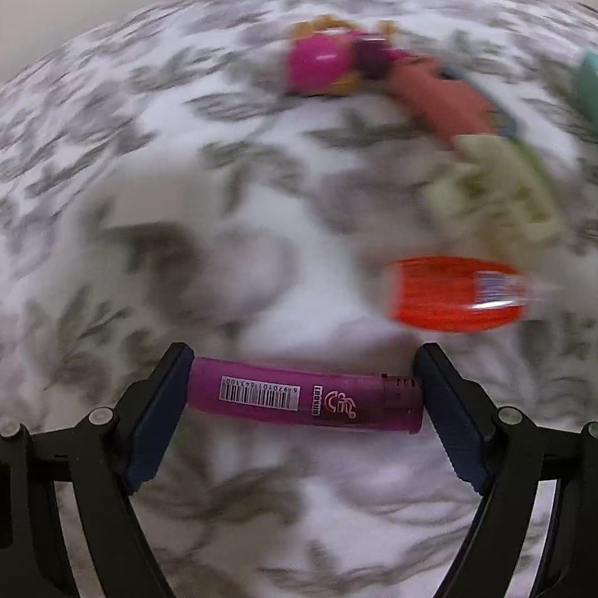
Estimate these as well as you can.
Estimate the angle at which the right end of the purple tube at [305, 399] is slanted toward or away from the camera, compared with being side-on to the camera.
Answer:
3 degrees toward the camera
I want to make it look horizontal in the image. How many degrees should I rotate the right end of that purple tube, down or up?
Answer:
turn it 6 degrees up
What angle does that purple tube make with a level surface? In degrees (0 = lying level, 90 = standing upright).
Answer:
4 degrees
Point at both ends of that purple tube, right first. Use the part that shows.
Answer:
[423, 405] and [188, 382]
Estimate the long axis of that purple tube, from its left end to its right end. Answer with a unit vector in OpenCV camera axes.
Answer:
[0.99, 0.09, -0.09]
